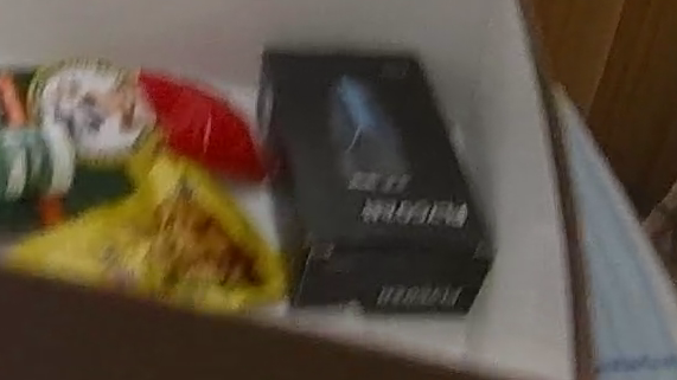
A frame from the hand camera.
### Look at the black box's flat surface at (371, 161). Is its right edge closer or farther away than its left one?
Farther away.

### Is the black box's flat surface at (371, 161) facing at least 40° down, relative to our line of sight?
Nope.

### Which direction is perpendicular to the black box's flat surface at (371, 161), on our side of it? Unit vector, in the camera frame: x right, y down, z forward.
x=0.16, y=-0.73, z=-0.67

